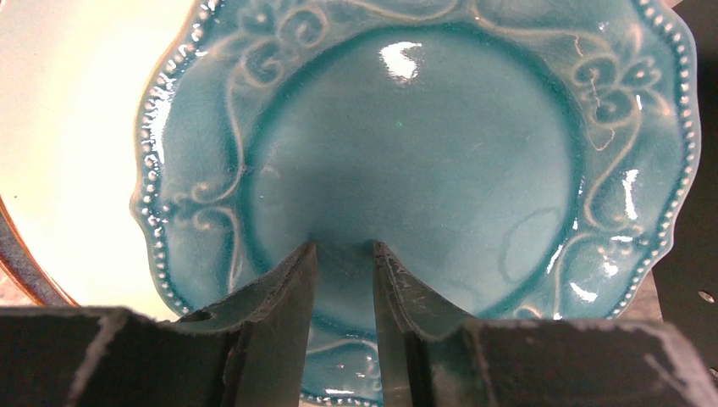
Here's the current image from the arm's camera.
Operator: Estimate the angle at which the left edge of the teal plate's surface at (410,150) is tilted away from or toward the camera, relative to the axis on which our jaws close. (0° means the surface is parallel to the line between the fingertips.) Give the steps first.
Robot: Normal (right, down, forward): [0.08, 0.37, -0.93]
Line between the fingertips: [1.00, 0.01, 0.00]
Result: toward by 5 degrees
